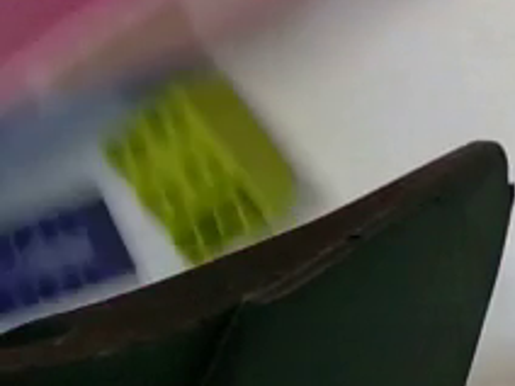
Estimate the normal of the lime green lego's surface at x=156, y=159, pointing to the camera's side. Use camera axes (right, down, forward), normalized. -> x=-0.54, y=0.29, z=-0.79
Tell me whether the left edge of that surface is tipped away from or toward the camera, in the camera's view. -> Away
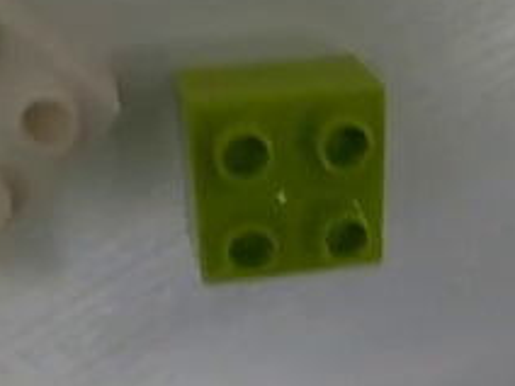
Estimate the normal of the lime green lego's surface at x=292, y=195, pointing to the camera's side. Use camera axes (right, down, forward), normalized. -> x=0.16, y=0.32, z=-0.94
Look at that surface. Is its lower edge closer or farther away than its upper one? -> Farther away
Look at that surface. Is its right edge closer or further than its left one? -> Further
